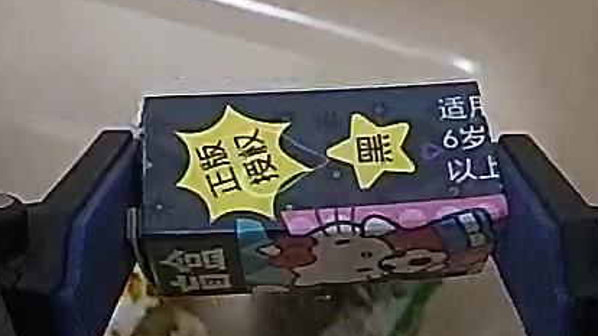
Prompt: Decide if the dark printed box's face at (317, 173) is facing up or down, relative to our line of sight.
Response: Up

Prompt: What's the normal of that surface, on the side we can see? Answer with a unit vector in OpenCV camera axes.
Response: x=-0.03, y=-0.57, z=-0.82

